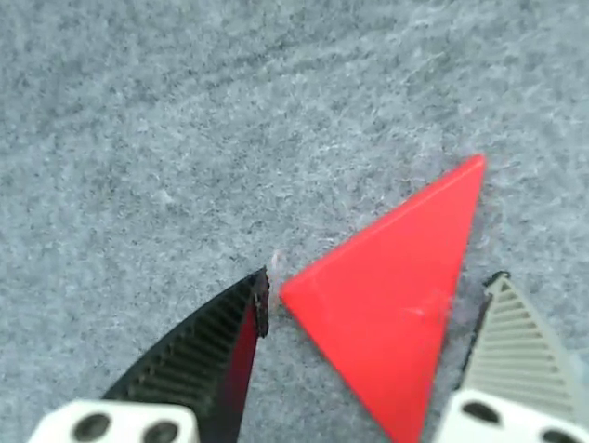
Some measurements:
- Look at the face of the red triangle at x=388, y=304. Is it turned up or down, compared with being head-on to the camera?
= down
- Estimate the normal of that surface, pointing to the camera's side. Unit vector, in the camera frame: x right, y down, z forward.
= (-0.18, 0.26, -0.95)
